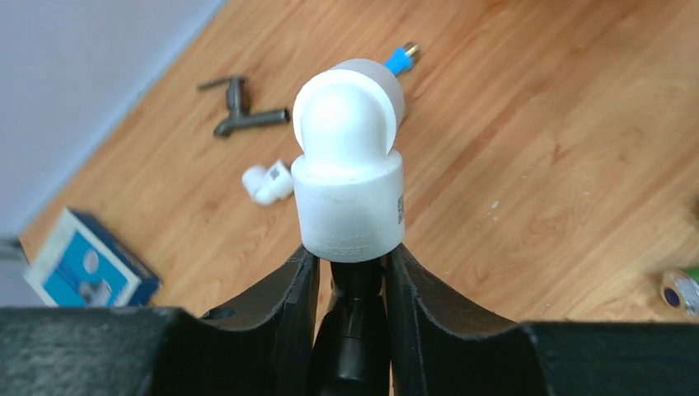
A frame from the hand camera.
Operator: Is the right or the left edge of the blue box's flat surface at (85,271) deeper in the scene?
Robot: Left
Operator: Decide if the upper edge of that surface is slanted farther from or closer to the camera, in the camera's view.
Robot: Farther
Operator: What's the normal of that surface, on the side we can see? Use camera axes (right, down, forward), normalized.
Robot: x=-0.33, y=-0.23, z=-0.91
